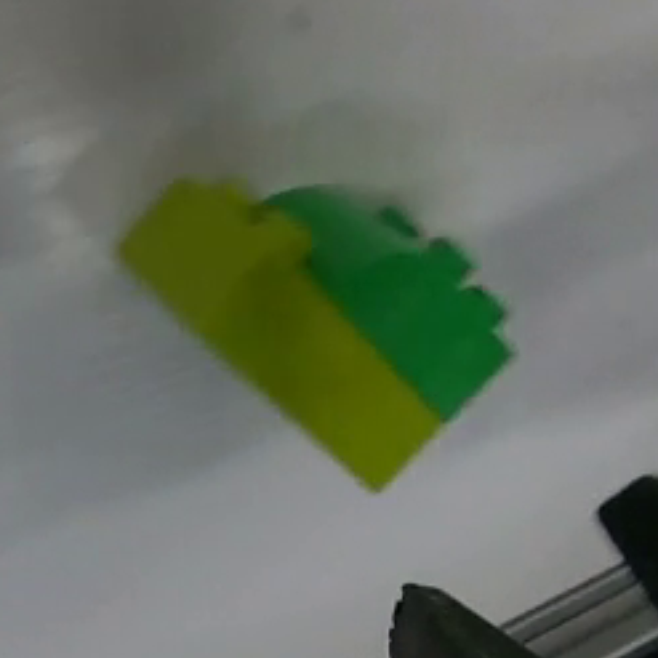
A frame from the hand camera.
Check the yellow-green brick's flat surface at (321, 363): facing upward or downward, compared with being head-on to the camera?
Down
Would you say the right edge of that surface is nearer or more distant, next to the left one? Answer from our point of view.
More distant
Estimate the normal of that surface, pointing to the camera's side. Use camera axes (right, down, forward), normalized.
(0.43, 0.48, -0.76)
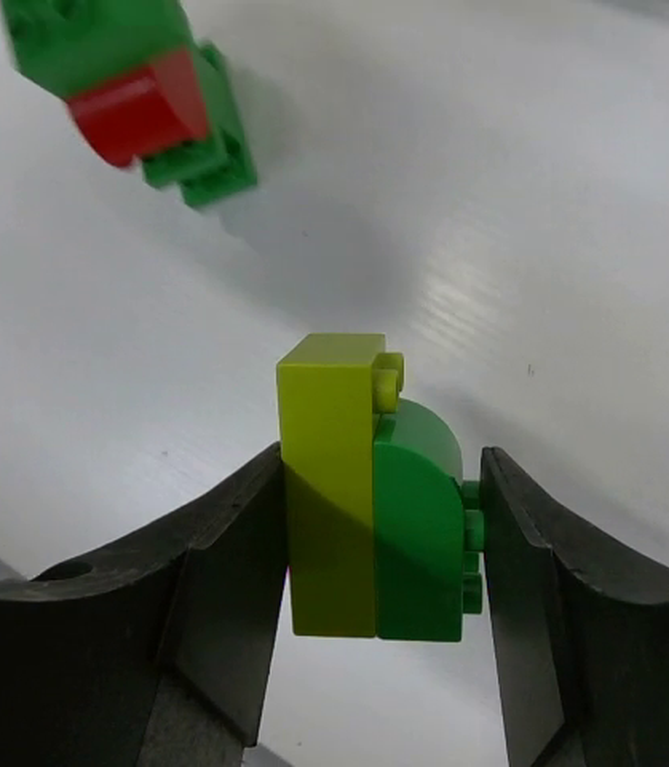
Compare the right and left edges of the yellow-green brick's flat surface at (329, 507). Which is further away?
Left
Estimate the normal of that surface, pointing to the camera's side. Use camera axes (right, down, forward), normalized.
(-0.19, 0.26, -0.95)
